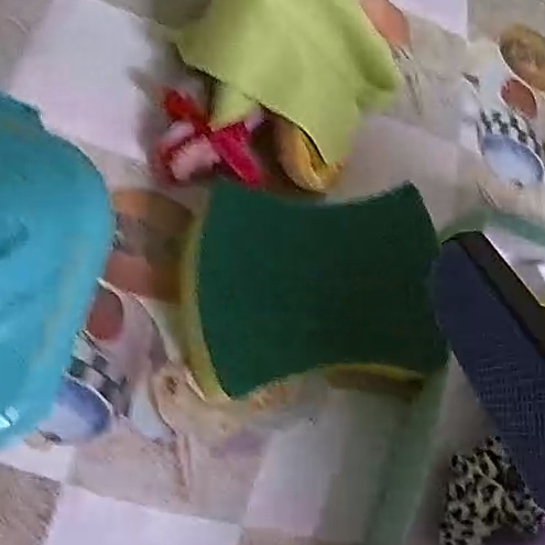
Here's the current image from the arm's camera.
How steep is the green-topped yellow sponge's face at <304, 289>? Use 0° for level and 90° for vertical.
2 deg.
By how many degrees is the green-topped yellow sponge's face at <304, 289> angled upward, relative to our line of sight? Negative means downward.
7
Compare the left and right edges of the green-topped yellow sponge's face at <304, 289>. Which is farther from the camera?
Right.
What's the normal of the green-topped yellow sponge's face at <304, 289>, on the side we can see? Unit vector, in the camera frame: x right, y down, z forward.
(0.38, -0.13, -0.91)
